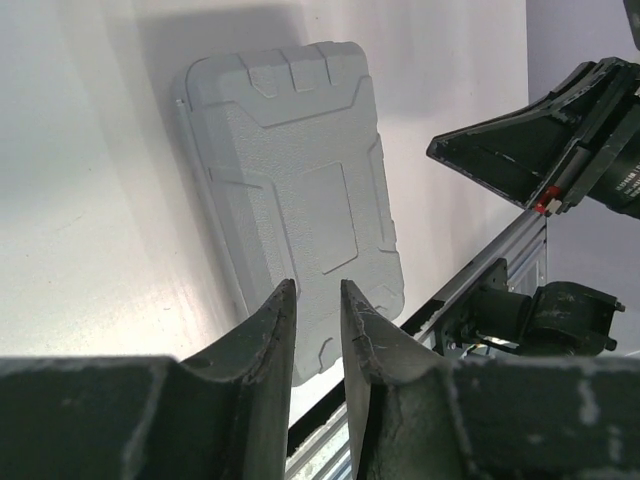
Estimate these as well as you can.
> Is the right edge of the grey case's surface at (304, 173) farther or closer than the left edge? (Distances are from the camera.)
farther
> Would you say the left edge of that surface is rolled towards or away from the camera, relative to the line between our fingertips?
towards
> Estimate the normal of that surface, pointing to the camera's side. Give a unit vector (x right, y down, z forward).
(0.61, 0.14, -0.78)
